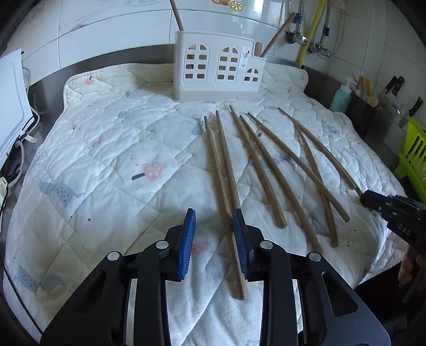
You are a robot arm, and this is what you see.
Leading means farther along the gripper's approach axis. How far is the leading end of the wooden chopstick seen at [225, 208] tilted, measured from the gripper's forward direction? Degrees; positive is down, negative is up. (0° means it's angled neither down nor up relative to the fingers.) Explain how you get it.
Ends: upper [205, 115]; lower [243, 299]
Axis, lower to upper (right, down, forward): [-0.14, -0.74, 0.65]
Fingers: [0.00, -0.27, 0.96]
Result: -33
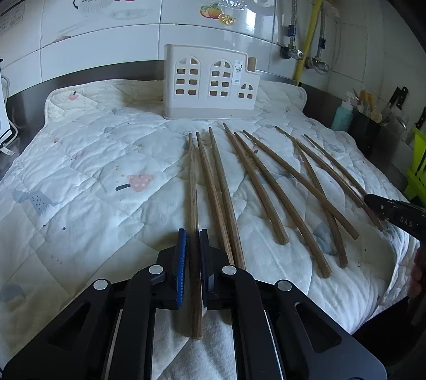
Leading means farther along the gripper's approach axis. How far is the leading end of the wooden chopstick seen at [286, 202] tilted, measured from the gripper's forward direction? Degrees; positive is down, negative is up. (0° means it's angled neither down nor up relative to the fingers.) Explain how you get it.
Ends: upper [234, 133]; lower [328, 277]
Axis, lower to upper (right, down, forward): [-0.24, -0.66, 0.72]
Fingers: [-0.11, -0.27, 0.96]
Result: -26
